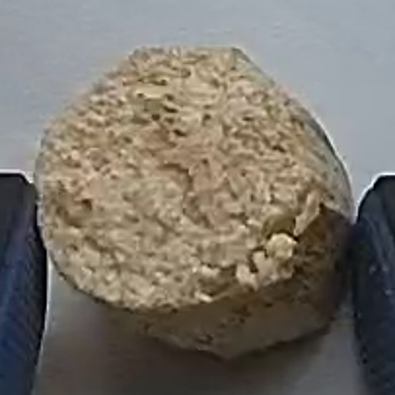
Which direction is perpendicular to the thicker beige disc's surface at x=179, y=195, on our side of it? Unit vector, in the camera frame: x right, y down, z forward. [-0.21, -0.35, -0.91]
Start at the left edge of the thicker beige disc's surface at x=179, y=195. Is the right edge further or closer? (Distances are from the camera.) Closer.
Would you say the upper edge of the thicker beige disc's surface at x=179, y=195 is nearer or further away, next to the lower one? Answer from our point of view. Further away.
